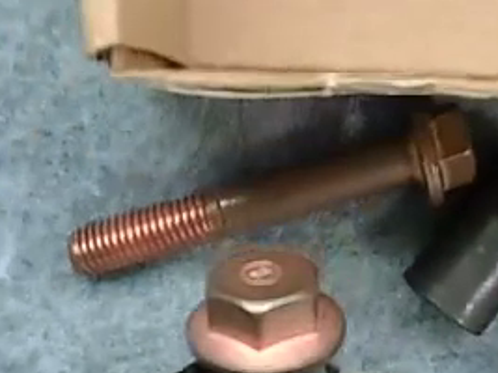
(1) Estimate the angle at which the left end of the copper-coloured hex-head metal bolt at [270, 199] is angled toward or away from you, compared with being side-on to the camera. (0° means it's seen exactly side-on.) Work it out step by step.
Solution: Ends: left [68, 254]; right [472, 144]
Axis, right to left (right, down, forward): x=-0.95, y=0.26, z=0.14
Result: away from me by 7°
